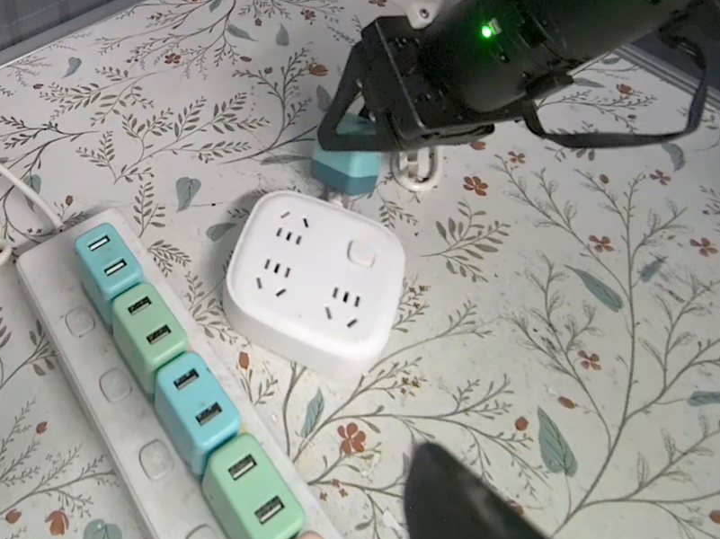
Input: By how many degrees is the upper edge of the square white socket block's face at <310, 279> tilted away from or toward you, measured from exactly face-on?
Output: 28 deg away
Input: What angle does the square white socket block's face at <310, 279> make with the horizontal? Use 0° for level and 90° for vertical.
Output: 3 deg
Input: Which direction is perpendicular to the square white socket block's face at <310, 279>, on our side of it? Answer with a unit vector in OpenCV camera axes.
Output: x=0.23, y=-0.49, z=-0.84
